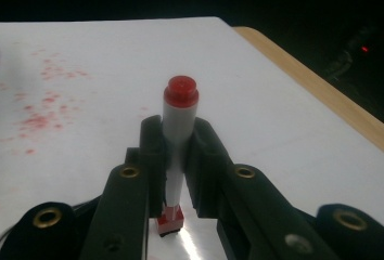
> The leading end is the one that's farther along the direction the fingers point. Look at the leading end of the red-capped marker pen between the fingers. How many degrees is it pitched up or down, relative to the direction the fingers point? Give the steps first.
Ends: lower [172, 235]; upper [180, 76]
Axis, upper to lower (right, down, forward): (-0.07, 0.78, 0.62)
Fingers: (-0.16, -0.31, 0.94)
Result: Down by 69°
